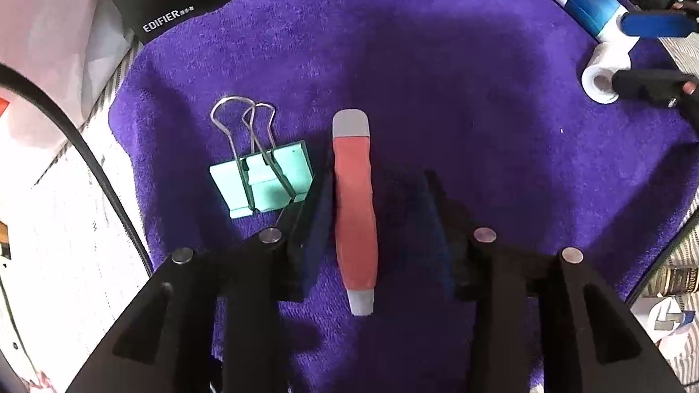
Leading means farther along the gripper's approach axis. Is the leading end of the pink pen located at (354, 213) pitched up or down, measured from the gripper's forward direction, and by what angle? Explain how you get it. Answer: Ends: upper (348, 108); lower (364, 316)
Axis, lower to upper (right, down, forward): (-0.06, -0.99, 0.15)
Fingers: (0.07, -0.55, 0.83)
Result: up by 48 degrees
